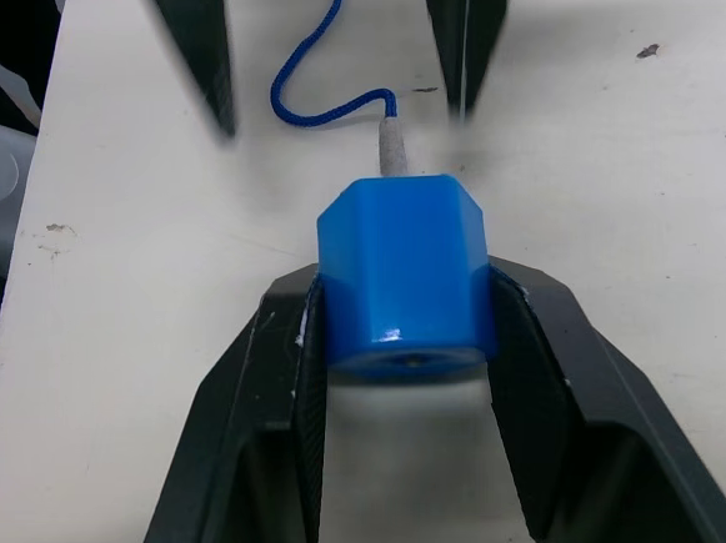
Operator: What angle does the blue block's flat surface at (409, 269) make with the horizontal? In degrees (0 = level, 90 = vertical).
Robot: 7 degrees
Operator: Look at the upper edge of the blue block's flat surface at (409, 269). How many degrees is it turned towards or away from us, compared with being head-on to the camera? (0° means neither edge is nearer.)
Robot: 17 degrees away from us
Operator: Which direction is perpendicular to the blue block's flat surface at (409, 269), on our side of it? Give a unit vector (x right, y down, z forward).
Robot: [0.03, -0.29, -0.96]
